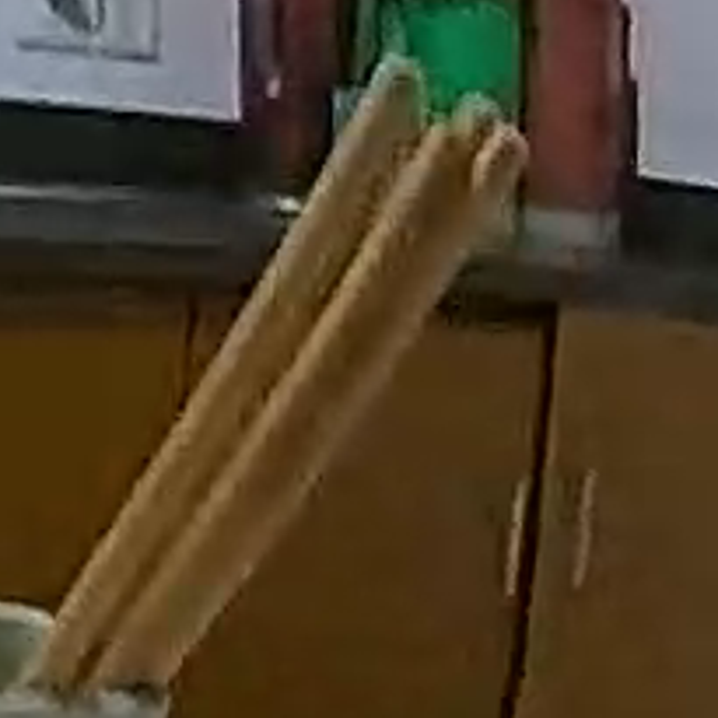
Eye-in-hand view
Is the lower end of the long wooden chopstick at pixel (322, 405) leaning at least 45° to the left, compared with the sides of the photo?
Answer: No.
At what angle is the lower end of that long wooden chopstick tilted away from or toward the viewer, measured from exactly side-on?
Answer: Away from the viewer by 11°.
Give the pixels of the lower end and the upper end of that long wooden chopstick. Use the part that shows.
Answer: (131, 685) and (500, 118)
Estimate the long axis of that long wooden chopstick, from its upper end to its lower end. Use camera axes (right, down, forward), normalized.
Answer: (-0.57, 0.81, 0.16)
